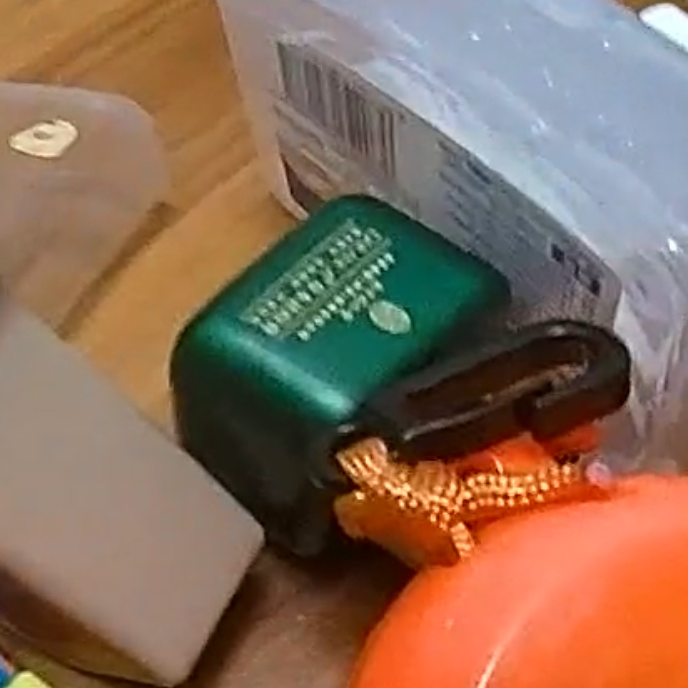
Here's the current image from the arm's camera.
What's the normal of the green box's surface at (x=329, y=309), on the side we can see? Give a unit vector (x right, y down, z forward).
x=-0.03, y=-0.59, z=-0.81
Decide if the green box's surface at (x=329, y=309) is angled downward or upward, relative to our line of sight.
upward
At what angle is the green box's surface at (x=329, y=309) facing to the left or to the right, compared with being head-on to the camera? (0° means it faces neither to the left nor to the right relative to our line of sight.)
to the left by 3°
